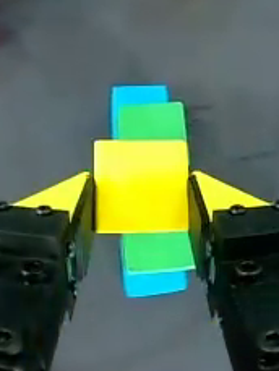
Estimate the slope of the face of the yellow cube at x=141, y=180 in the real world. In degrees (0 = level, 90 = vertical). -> 15°.
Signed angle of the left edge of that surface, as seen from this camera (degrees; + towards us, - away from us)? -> 5
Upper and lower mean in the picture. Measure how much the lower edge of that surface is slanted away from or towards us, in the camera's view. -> Towards us by 19°.
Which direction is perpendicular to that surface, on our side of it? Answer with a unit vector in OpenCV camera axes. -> x=0.07, y=-0.31, z=-0.95
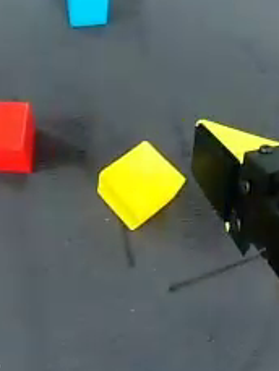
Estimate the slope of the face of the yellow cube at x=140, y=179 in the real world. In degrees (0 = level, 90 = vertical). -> 1°.
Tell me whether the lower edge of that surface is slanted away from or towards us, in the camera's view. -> Towards us.
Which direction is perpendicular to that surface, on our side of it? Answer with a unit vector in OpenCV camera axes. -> x=0.12, y=-0.34, z=-0.93
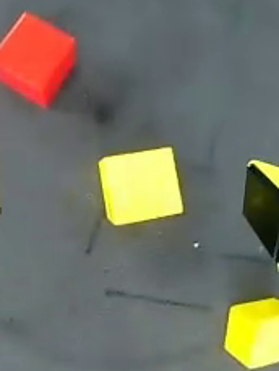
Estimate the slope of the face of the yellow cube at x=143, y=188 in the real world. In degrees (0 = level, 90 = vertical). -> 1°.
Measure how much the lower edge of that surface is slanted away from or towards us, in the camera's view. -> Towards us by 1°.
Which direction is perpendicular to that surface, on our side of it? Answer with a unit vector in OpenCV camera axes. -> x=0.18, y=-0.03, z=-0.98
